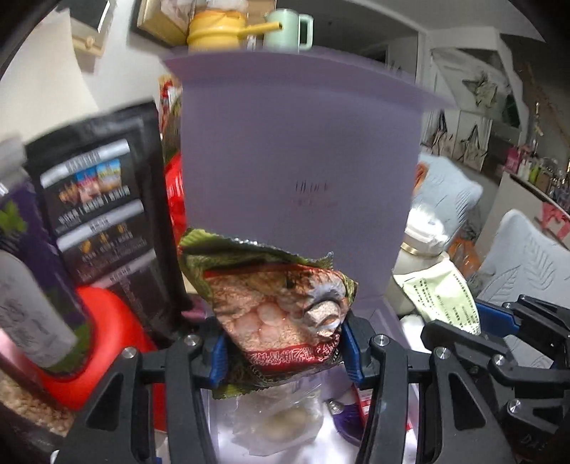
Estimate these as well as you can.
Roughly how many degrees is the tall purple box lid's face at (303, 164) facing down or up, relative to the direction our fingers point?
12 degrees down

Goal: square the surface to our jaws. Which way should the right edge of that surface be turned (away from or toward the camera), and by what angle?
turn it 8 degrees toward the camera

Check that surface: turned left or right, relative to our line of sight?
right

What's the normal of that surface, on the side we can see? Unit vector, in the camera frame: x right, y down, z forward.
(0.15, 0.42, -0.89)

